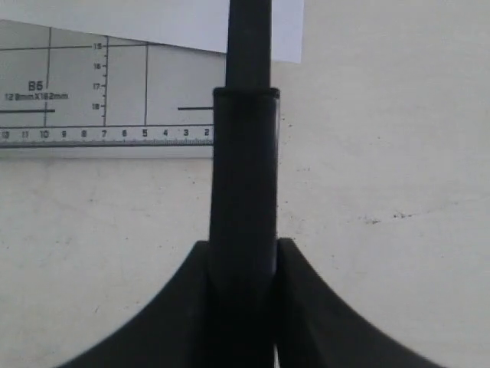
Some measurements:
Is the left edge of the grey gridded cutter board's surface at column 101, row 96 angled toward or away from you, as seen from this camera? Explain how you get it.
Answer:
Normal (right, down, forward): [-0.09, -0.04, -0.99]
Result: Away from me
